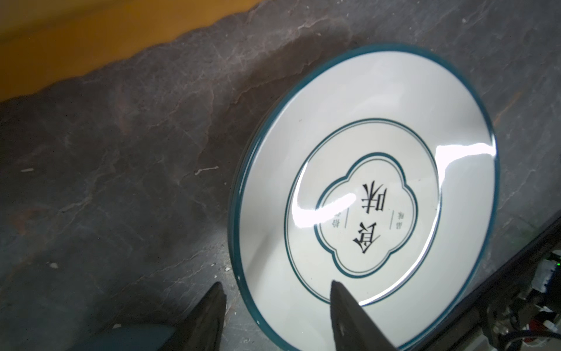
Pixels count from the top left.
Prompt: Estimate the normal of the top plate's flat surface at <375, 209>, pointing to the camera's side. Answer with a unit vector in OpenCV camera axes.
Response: x=0.24, y=0.14, z=-0.96

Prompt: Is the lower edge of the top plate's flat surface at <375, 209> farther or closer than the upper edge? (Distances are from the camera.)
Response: Farther

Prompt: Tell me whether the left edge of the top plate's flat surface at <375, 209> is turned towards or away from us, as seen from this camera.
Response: Towards

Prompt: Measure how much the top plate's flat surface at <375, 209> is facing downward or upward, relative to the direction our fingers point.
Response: 17° up

